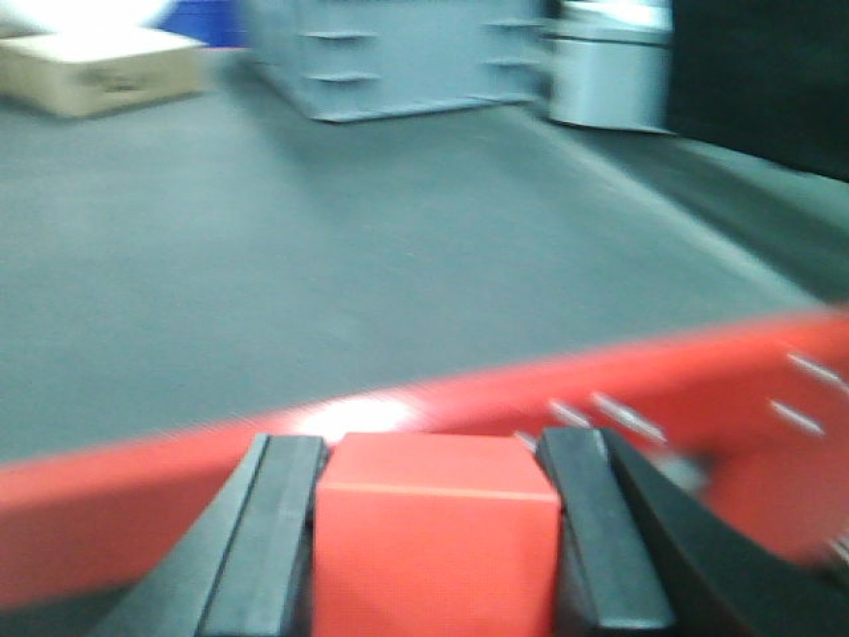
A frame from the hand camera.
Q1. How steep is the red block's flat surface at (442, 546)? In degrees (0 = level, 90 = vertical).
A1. 62 degrees.

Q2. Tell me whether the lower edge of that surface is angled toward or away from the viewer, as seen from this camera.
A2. Away.

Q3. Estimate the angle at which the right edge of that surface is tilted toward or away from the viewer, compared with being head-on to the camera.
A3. 0 degrees.

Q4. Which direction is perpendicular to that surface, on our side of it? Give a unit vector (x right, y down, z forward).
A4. [-0.03, 0.10, -0.99]

